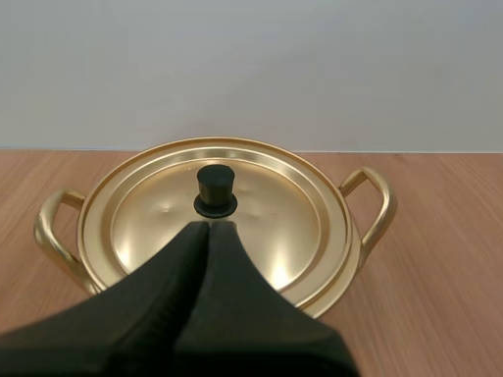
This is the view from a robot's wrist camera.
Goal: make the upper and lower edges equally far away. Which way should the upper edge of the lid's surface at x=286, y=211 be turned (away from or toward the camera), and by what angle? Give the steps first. Normal (right, down, forward): [0.05, -0.81, -0.59]
Result: Turn it toward the camera by 51 degrees
